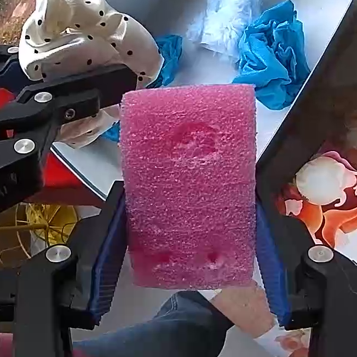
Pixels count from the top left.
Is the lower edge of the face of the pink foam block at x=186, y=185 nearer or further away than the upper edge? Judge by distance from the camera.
Further away.
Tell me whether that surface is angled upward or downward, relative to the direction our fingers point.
Upward.
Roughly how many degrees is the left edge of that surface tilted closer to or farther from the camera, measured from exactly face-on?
Farther from the camera by 8 deg.
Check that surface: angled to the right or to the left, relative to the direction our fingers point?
To the left.
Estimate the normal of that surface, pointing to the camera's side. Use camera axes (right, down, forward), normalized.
(-0.16, 0.16, -0.97)
